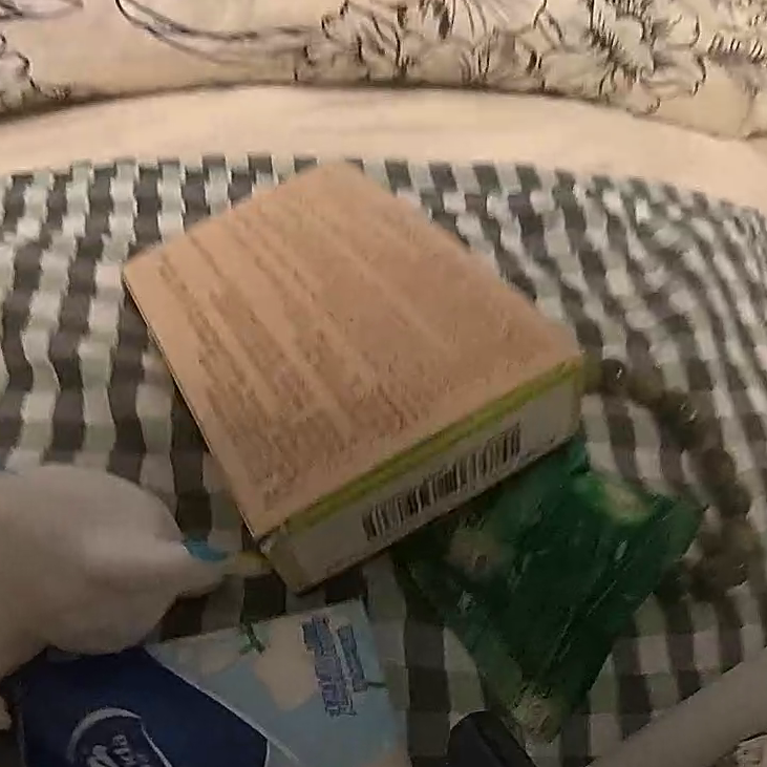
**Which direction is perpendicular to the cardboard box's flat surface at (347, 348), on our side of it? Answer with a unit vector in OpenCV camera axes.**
(-0.16, -0.63, -0.76)

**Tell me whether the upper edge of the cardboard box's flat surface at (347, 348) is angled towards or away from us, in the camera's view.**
Away from us.

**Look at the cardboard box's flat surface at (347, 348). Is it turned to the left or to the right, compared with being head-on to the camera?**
To the left.

